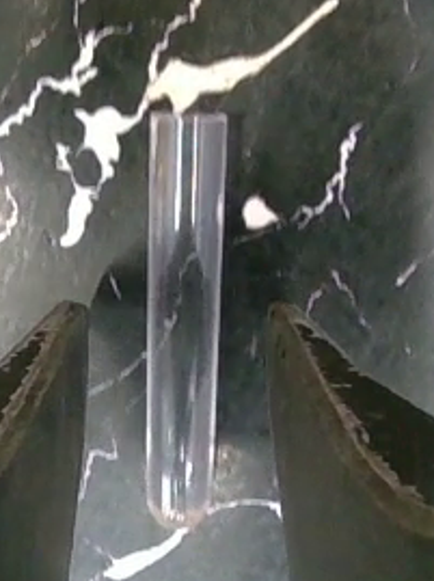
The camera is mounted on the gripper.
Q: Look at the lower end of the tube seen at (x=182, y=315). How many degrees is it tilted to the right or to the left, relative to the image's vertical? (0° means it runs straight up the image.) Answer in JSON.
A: {"direction": "left", "degrees": 1}
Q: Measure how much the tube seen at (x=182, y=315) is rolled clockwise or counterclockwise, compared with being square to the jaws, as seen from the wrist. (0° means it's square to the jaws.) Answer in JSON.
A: {"direction": "CW", "degrees": 3}
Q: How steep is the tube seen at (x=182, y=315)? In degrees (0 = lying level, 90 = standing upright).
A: 3°.
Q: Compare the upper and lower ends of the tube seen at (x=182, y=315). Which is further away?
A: Lower.
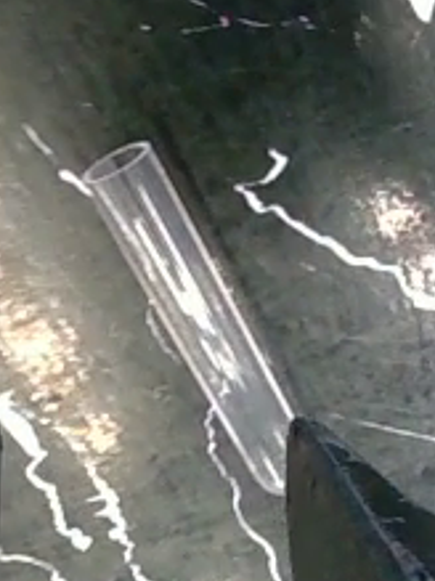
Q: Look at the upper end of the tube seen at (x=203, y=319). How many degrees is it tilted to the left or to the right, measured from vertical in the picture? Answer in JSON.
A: {"direction": "left", "degrees": 28}
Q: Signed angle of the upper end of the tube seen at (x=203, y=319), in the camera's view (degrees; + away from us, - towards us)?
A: -25
